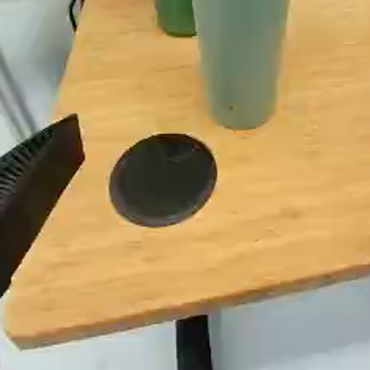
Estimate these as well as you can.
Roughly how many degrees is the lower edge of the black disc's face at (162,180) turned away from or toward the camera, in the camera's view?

35° toward the camera

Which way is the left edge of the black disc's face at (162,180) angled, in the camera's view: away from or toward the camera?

away from the camera

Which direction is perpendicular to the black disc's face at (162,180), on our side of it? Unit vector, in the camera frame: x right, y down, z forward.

(-0.12, -0.55, -0.82)

